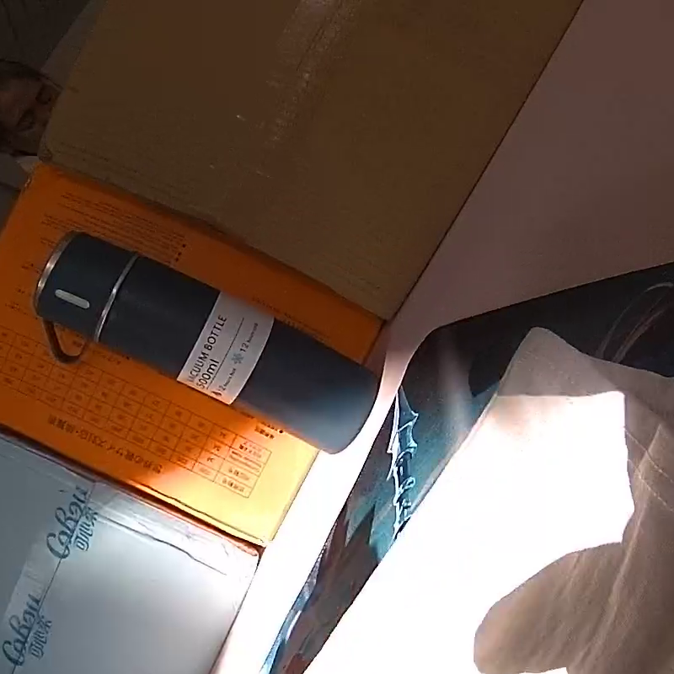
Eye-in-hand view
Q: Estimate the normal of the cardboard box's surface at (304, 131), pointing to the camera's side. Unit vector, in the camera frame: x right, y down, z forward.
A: [0.11, 0.25, -0.96]
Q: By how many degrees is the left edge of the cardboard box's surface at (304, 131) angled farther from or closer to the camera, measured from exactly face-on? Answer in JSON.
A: {"direction": "closer", "degrees": 4}
